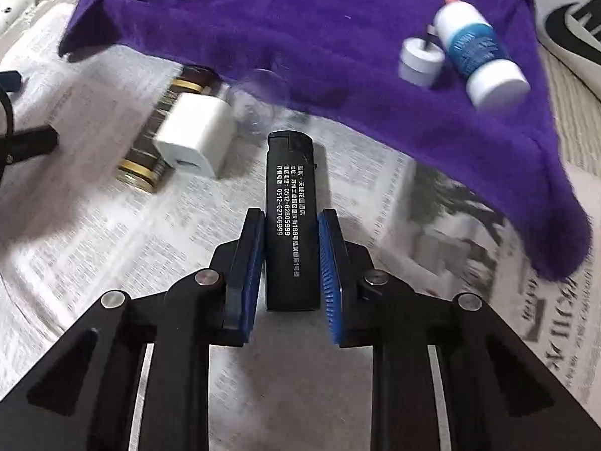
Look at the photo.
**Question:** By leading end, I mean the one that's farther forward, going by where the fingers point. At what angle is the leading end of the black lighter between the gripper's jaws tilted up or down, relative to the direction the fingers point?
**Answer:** Up by 41°

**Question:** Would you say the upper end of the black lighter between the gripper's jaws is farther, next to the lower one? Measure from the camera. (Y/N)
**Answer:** Y

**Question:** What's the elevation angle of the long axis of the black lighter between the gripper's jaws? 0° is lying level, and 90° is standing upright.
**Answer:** 1°

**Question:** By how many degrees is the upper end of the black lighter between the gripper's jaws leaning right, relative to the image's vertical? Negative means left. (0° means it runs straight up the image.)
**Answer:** -2

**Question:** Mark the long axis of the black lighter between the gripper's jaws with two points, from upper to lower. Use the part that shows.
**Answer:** (287,130) and (293,312)

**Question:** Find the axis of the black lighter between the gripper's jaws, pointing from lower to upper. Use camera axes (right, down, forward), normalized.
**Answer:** x=-0.04, y=-0.95, z=0.31

